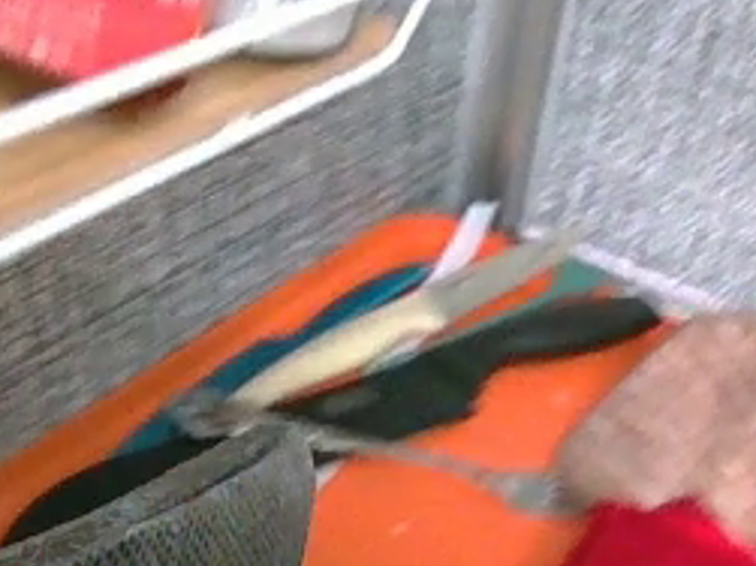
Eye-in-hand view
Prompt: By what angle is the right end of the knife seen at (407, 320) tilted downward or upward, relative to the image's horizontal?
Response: Up by 26°

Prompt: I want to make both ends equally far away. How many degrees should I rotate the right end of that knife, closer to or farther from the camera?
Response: Turn it closer to the camera by 37°

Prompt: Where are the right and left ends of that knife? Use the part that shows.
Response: (570, 242) and (235, 403)

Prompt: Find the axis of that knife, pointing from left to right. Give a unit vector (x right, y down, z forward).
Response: [0.74, -0.33, 0.58]

